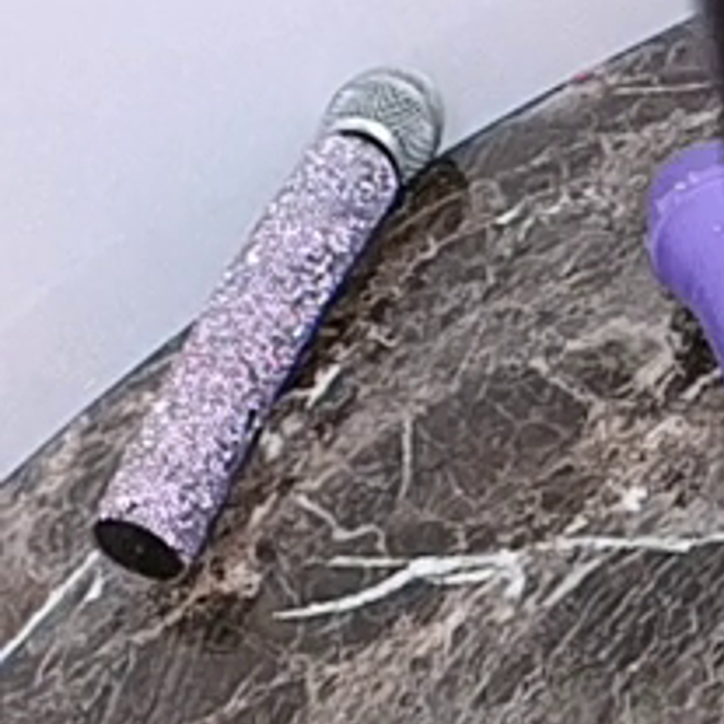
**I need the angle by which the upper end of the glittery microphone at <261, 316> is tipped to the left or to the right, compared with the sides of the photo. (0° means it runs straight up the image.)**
31° to the right

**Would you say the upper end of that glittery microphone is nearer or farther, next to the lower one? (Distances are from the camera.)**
farther

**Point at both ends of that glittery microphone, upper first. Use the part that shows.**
<422, 81> and <126, 567>

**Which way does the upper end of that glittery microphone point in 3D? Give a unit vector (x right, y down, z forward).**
x=0.37, y=-0.70, z=0.61

